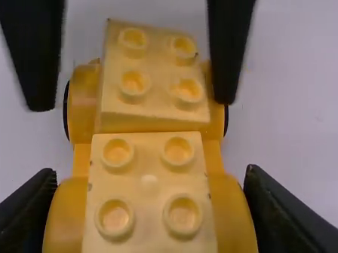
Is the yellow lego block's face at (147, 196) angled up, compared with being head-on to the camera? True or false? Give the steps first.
Normal (right, down, forward): [0.08, -0.44, -0.90]
Result: True
